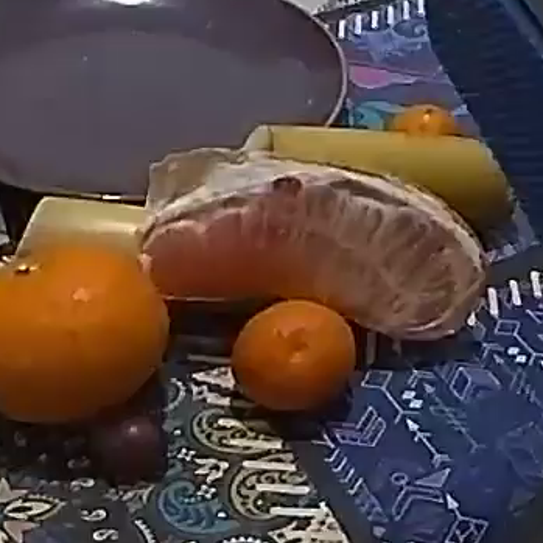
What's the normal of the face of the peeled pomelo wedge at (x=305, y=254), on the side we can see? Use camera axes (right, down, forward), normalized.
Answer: x=0.04, y=0.24, z=-0.97
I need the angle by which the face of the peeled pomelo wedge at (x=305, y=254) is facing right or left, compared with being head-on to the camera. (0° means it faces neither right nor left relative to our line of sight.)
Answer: right by 5°
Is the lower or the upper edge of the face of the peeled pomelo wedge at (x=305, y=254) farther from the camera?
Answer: lower
